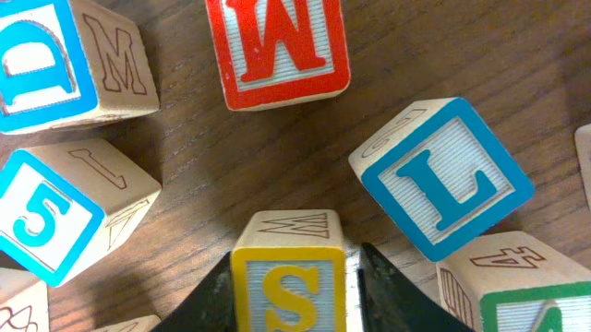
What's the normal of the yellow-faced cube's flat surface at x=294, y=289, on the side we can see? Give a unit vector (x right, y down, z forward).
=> x=-0.07, y=0.11, z=-0.99
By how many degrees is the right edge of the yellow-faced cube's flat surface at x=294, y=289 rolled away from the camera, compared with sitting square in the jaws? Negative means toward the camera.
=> -4
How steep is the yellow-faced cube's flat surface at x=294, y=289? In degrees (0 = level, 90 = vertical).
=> 3 deg.
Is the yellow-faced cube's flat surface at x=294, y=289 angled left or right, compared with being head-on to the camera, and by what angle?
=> Left by 5 deg.
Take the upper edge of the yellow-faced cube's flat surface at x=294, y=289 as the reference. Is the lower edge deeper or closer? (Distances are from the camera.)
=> Deeper.
